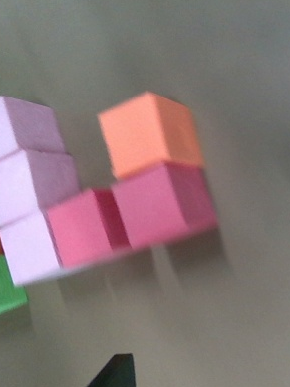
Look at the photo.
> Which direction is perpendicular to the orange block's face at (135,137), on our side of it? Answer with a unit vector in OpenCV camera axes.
x=-0.59, y=-0.04, z=-0.80
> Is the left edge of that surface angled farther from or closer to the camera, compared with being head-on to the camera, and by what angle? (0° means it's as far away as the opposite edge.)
Farther by 38 deg.
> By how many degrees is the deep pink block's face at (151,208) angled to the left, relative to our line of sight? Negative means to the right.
35
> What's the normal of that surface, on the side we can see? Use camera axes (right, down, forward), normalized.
x=-0.59, y=0.01, z=-0.81
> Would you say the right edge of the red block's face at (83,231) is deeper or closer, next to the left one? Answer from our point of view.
Closer.
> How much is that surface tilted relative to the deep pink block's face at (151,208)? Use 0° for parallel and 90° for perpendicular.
1 deg.
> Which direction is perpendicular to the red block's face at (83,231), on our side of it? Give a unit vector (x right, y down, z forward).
x=-0.57, y=0.02, z=-0.82
